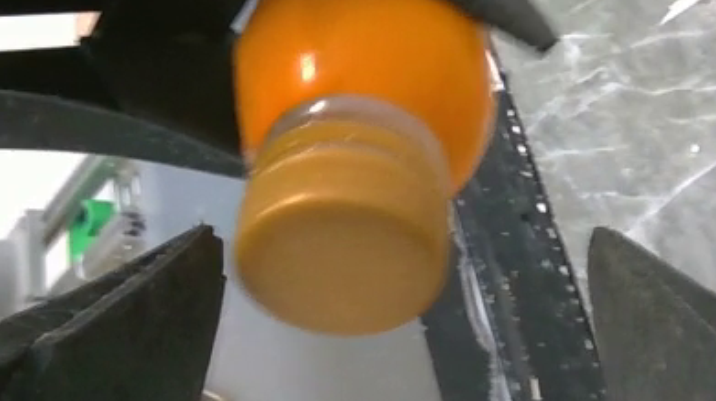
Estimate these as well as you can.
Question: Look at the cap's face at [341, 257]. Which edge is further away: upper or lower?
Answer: the lower edge

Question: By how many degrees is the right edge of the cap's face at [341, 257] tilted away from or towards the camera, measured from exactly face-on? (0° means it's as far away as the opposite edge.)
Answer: 6 degrees towards the camera

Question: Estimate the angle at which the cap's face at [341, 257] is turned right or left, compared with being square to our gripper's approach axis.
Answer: 2 degrees right

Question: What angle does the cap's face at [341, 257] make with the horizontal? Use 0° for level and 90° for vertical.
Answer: 61 degrees

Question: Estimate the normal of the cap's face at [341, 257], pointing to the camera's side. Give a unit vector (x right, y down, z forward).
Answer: x=-0.06, y=0.61, z=-0.79

